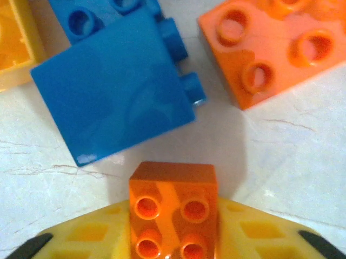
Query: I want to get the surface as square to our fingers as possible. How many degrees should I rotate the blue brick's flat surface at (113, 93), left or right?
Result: Turn it 8 degrees right
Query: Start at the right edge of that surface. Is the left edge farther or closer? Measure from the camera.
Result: Farther
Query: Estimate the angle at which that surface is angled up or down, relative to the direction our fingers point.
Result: 16 degrees up
